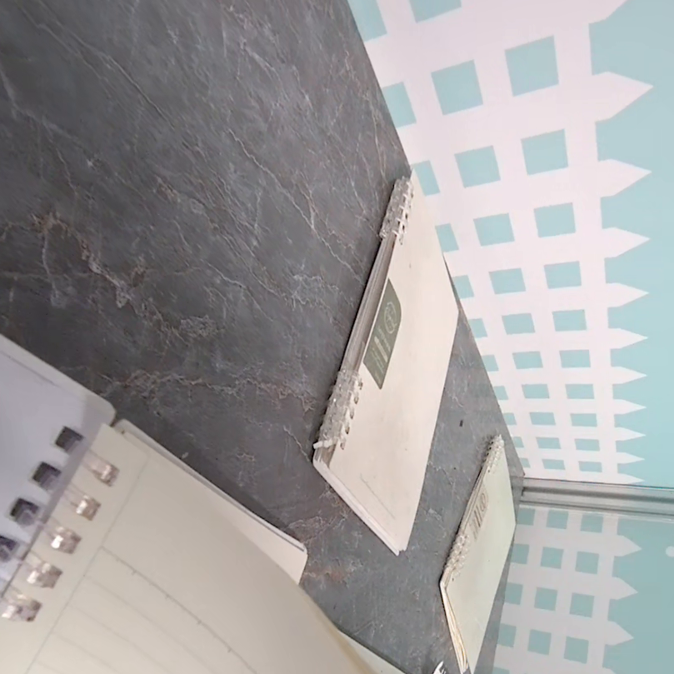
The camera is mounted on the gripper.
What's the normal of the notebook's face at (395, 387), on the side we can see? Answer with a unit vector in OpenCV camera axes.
[0.88, 0.00, -0.48]

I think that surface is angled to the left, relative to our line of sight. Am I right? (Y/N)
N

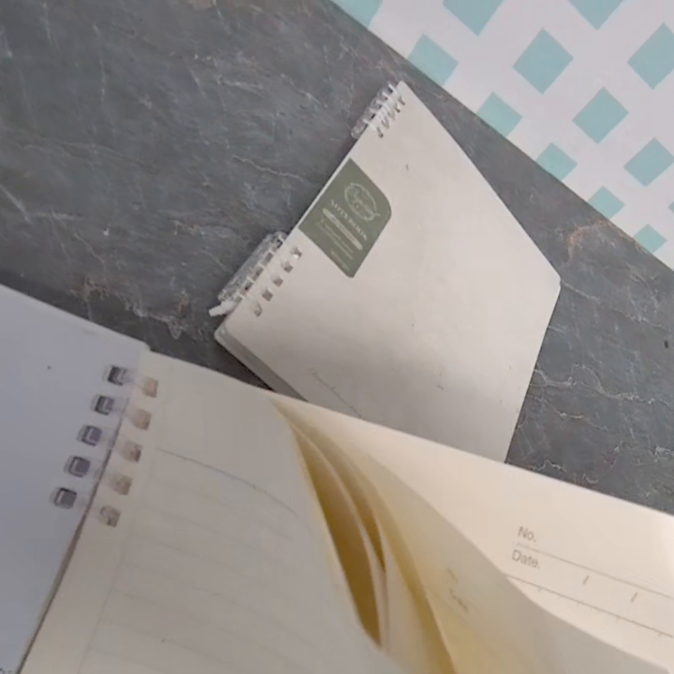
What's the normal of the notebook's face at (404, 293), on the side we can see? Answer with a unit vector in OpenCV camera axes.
[0.48, -0.43, -0.76]

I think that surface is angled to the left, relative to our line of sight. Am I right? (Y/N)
N

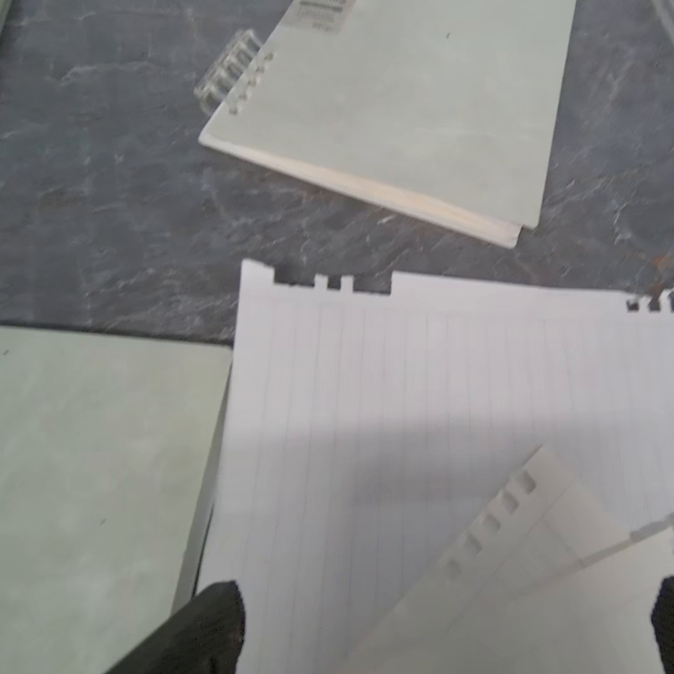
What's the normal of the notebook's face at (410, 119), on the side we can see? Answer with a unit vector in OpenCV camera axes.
[-0.12, -0.47, -0.87]

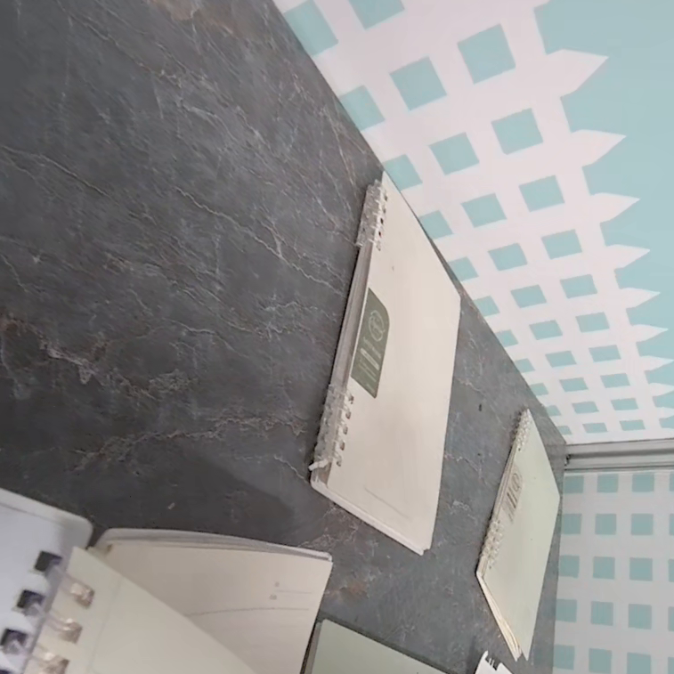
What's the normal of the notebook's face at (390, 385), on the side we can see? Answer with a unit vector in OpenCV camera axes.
[0.83, -0.11, -0.54]

